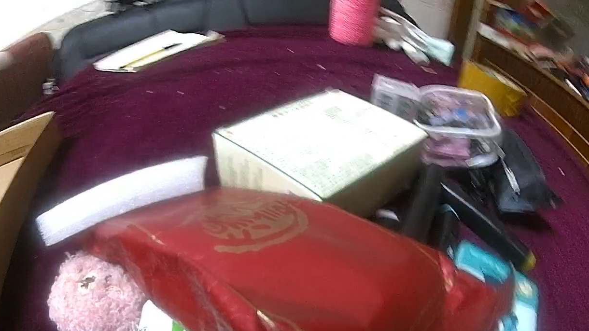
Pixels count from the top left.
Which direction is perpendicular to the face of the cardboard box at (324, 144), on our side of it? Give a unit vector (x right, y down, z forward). x=0.07, y=-0.79, z=-0.61
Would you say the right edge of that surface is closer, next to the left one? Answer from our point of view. no
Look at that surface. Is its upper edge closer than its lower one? no
